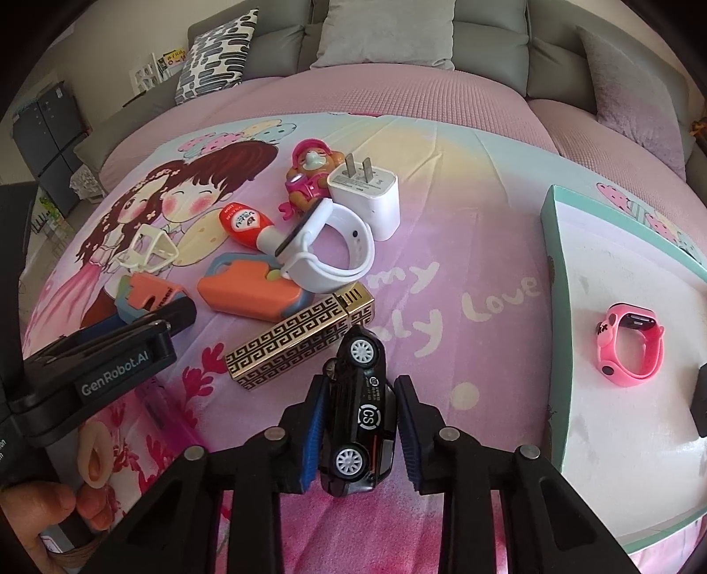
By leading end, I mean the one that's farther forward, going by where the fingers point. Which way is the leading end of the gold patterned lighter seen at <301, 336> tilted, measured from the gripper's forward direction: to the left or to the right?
To the right.

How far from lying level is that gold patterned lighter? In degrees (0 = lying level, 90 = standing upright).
2°.

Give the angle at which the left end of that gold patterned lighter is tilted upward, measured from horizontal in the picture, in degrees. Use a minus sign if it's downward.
-31

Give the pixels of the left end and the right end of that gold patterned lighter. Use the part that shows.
<231, 379> and <371, 293>

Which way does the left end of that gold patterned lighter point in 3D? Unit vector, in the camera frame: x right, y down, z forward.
(-0.84, 0.49, -0.25)

